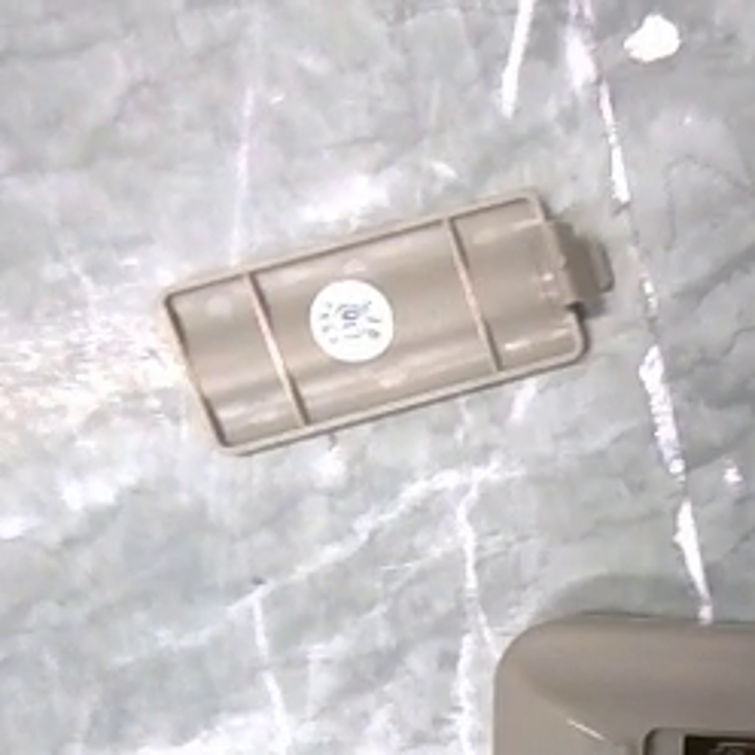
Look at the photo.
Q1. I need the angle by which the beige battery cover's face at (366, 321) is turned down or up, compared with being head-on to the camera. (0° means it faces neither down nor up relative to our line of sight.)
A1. 5 degrees up

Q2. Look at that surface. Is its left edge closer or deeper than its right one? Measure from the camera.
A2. deeper

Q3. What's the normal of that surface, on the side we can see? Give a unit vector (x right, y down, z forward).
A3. x=-0.28, y=-0.04, z=-0.96

